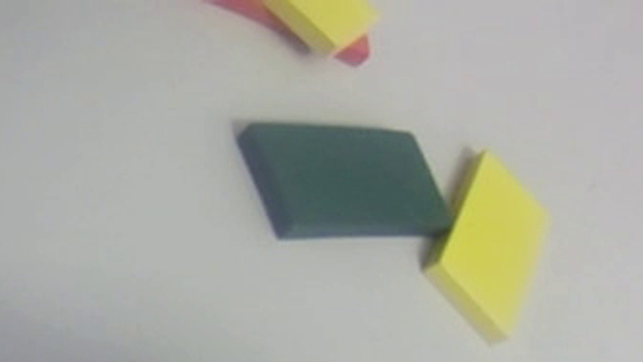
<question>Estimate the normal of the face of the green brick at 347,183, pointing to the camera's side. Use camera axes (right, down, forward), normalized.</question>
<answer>x=0.54, y=-0.47, z=-0.69</answer>
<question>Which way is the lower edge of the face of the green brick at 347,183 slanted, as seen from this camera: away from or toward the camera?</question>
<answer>toward the camera</answer>
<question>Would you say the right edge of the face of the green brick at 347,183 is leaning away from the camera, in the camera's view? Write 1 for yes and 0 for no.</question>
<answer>1</answer>
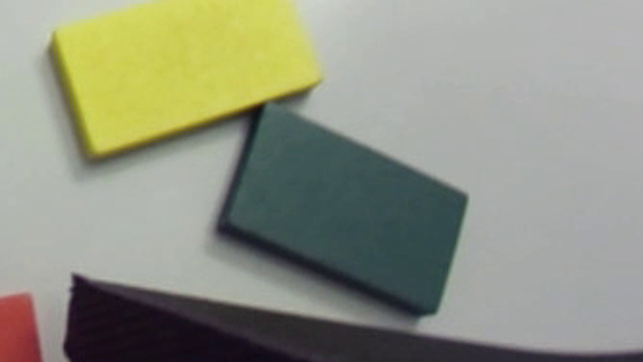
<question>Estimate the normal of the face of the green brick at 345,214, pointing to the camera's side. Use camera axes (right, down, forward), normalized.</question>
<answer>x=0.41, y=-0.19, z=-0.89</answer>
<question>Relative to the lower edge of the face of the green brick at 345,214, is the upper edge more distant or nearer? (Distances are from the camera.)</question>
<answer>more distant</answer>
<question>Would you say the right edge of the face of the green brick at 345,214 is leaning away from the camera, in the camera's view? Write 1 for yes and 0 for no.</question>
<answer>1</answer>
